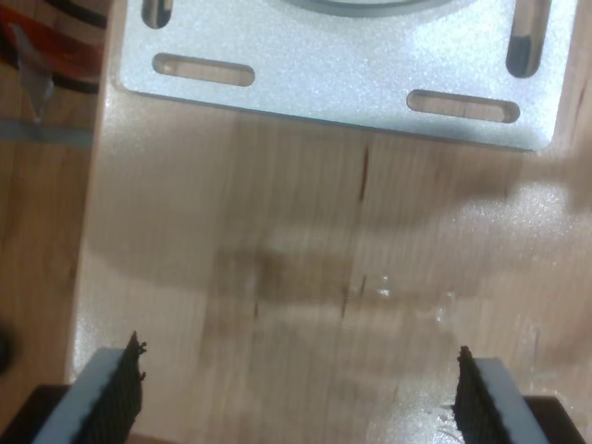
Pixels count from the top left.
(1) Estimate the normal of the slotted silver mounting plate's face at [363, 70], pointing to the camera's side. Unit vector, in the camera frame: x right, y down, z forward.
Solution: (-0.11, 0.12, -0.99)
